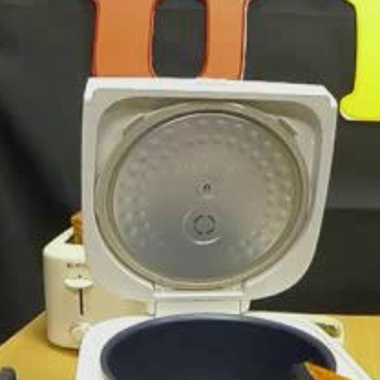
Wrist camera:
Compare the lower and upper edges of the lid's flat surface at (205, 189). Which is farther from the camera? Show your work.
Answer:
Normal (right, down, forward): x=0.10, y=0.36, z=-0.93
Result: lower
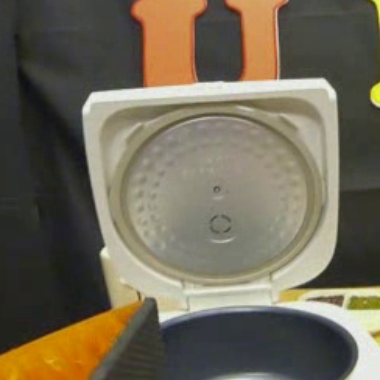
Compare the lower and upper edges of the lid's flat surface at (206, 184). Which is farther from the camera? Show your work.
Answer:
Normal (right, down, forward): x=-0.04, y=0.37, z=-0.93
Result: lower
